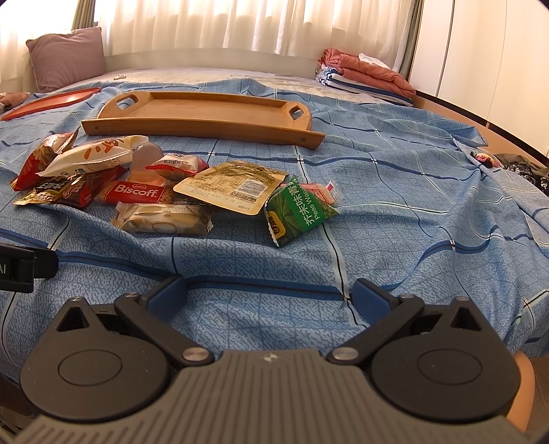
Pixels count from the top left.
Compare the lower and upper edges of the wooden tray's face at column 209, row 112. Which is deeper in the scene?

upper

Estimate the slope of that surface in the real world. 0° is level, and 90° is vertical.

1°

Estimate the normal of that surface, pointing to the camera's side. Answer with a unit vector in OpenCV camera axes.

(0.16, -0.80, -0.58)

